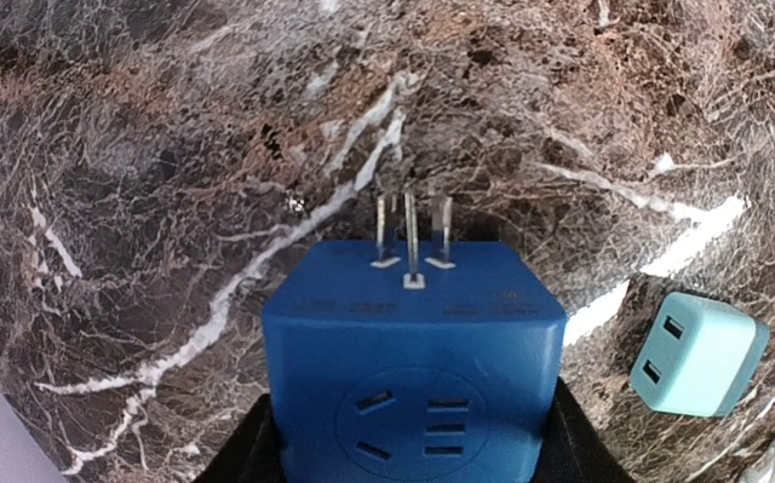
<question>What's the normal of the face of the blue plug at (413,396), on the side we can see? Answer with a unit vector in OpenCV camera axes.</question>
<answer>(-0.04, 0.19, -0.98)</answer>
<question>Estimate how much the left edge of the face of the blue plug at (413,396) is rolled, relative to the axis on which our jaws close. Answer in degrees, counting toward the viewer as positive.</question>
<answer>-3</answer>
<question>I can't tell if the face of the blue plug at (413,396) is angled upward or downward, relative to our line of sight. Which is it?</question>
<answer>Downward</answer>
